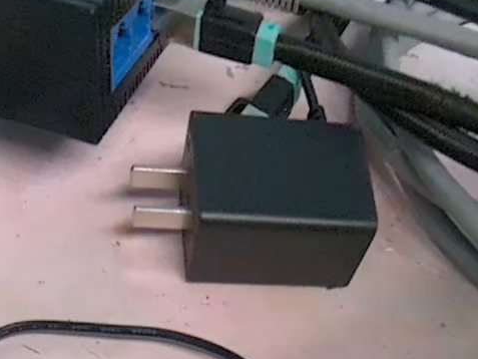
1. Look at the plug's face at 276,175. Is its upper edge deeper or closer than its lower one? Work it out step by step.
Normal (right, down, forward): (0.19, -0.68, -0.70)
Result: Deeper
